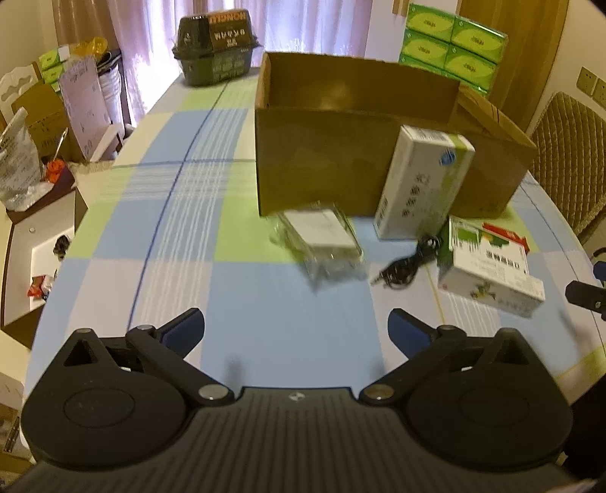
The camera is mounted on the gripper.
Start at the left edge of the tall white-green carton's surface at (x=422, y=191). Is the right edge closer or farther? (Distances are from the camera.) Farther
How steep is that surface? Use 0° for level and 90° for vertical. 86 degrees
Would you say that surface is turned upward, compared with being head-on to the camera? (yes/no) No
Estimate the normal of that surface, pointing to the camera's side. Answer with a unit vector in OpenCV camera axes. [0.09, 0.74, -0.67]
